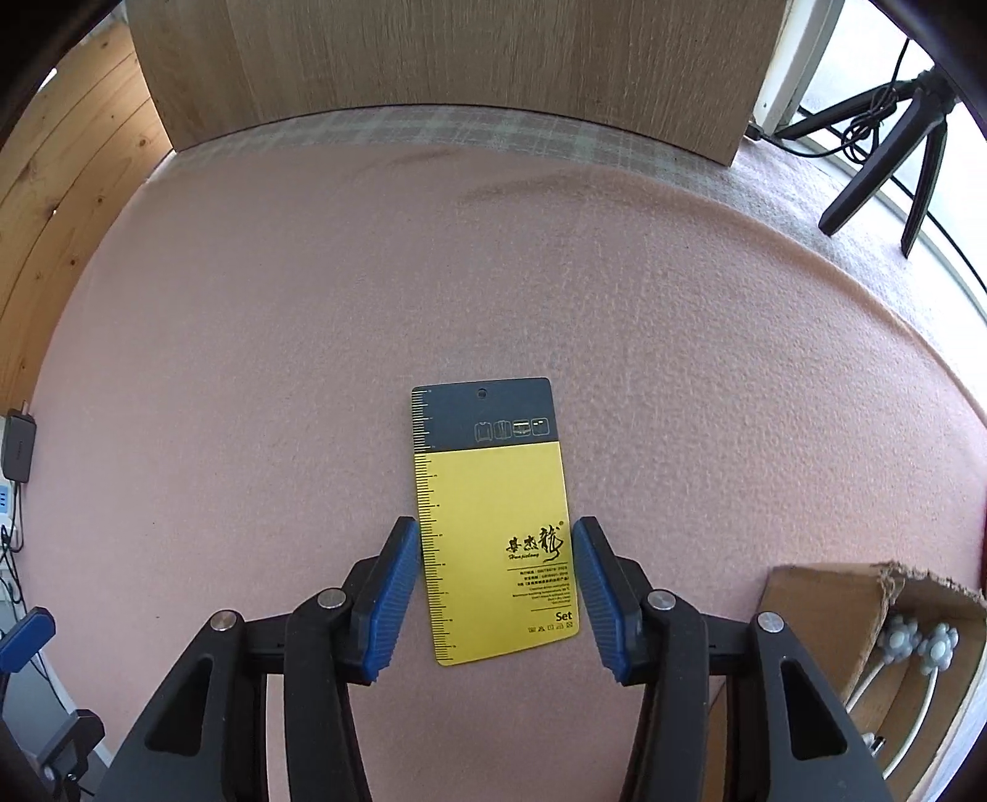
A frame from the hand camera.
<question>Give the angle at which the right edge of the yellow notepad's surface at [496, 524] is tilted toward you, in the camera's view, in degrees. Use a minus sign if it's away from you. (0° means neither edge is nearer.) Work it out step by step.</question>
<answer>Normal (right, down, forward): [0.01, -0.26, -0.97]
Result: -1</answer>
